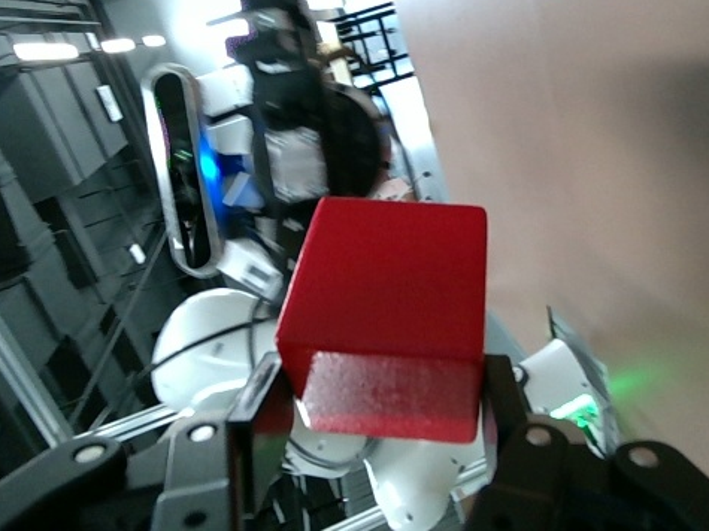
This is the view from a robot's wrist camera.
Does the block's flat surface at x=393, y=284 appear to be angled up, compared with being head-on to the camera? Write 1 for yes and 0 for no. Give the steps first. Normal (right, down, forward): x=-0.07, y=-0.64, z=-0.76
Result: 1
